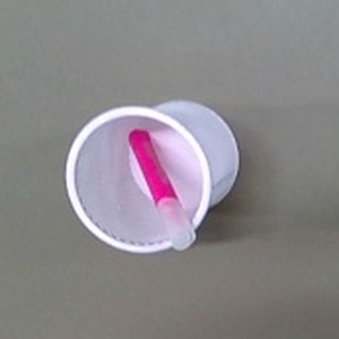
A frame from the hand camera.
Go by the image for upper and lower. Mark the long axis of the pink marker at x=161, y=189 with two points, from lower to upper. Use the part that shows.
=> x=188, y=247 and x=133, y=130
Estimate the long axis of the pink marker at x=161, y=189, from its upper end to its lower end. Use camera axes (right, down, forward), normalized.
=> (0.29, 0.61, -0.74)
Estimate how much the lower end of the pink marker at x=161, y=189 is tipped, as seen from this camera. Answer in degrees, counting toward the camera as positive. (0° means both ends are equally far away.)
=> 47
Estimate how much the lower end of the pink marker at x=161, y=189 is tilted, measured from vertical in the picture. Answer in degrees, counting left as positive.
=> -25
